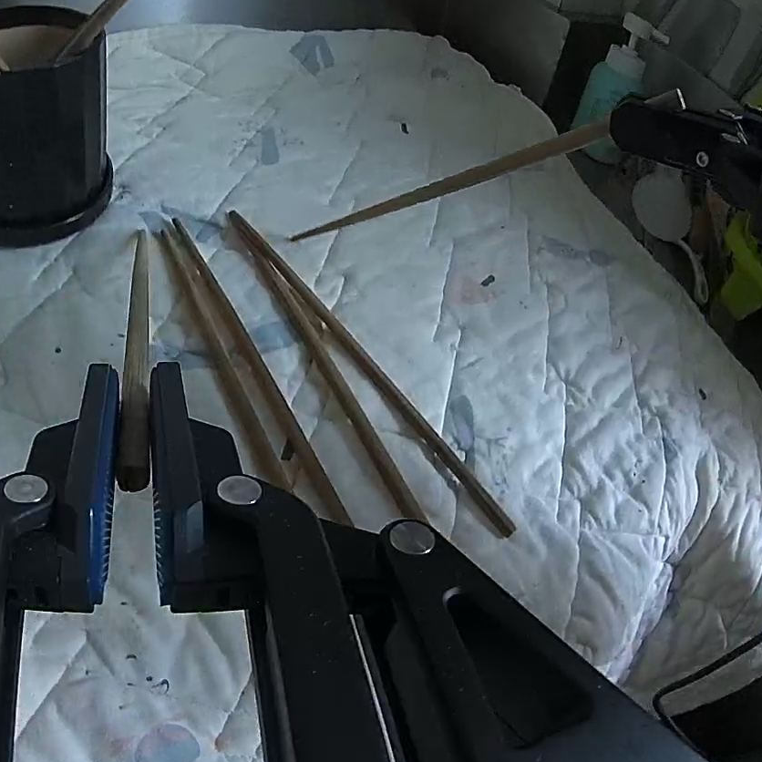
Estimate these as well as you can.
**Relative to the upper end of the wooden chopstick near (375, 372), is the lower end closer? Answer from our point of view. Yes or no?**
Yes

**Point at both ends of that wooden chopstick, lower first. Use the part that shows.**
(511, 535) and (230, 212)

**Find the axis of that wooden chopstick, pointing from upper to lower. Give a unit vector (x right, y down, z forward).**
x=0.65, y=0.73, z=-0.22

